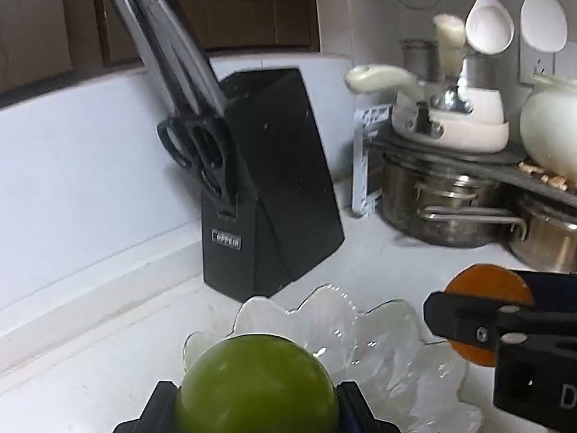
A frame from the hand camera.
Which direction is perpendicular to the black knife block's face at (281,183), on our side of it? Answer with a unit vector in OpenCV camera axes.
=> x=0.76, y=0.25, z=-0.61
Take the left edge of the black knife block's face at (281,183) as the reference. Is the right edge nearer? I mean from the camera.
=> nope
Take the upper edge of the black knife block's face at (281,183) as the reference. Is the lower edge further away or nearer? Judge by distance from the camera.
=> further away
